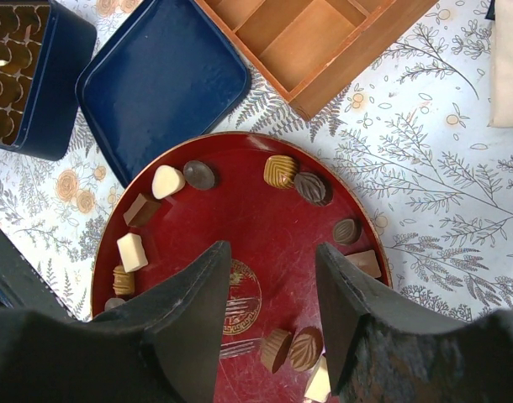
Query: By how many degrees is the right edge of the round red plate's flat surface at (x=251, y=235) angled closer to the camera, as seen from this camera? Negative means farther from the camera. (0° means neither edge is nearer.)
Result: 27
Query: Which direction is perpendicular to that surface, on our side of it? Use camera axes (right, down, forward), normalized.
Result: [-0.44, -0.11, -0.89]
